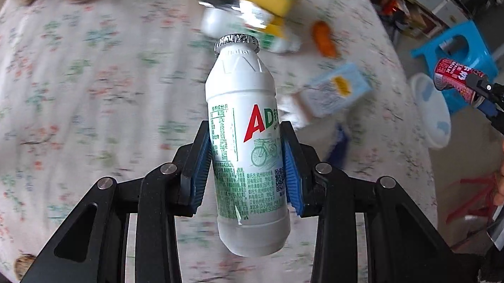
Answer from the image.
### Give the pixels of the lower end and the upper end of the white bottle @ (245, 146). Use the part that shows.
(255, 256) and (237, 34)

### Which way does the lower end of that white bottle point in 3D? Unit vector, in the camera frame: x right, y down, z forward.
(0.08, 1.00, -0.01)

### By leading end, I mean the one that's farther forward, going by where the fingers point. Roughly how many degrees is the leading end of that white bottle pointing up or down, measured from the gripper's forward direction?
Up by 56°.

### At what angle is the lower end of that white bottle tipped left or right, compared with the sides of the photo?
Right by 5°.

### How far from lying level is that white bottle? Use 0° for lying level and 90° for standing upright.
9°.

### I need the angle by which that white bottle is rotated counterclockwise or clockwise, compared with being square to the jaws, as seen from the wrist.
Counterclockwise by 6°.

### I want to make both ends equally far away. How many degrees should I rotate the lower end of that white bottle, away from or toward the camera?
Turn it toward the camera by 1°.

